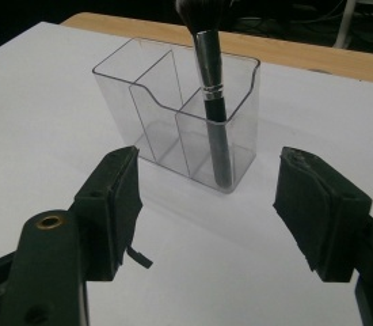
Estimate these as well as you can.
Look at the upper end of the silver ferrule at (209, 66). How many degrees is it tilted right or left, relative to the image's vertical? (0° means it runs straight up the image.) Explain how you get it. Ends: upper (205, 31); lower (213, 98)
Result: 7° left
